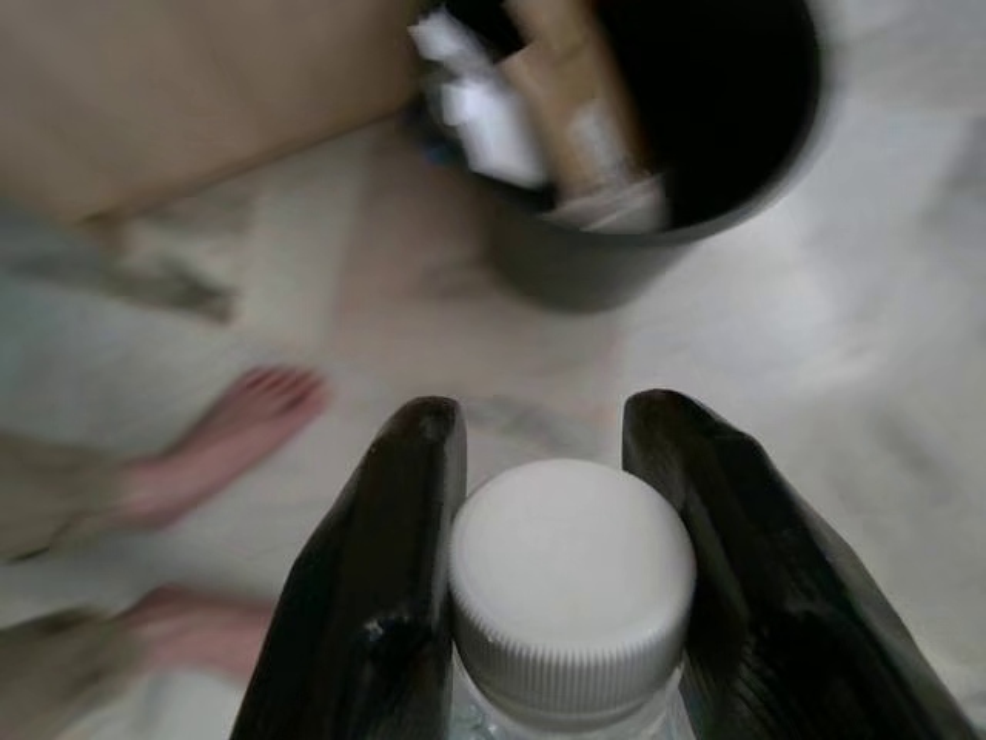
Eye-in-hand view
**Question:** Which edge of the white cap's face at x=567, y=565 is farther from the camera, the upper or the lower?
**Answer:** upper

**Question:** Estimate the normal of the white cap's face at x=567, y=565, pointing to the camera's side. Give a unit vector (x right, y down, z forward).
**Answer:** (-0.06, -0.78, -0.63)

